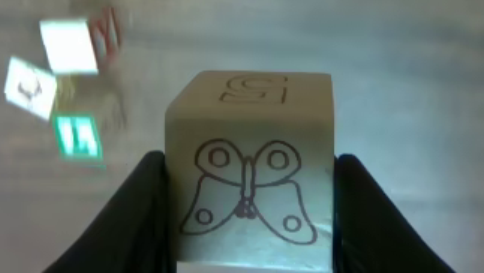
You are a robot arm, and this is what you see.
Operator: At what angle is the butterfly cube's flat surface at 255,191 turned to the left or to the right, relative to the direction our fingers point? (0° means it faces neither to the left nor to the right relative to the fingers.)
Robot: To the left by 4 deg
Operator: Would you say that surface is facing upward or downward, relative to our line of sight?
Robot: Downward
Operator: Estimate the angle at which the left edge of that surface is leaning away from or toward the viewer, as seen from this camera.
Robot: Away from the viewer by 5 deg
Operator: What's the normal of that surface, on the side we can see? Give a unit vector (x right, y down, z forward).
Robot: x=-0.12, y=0.26, z=-0.96
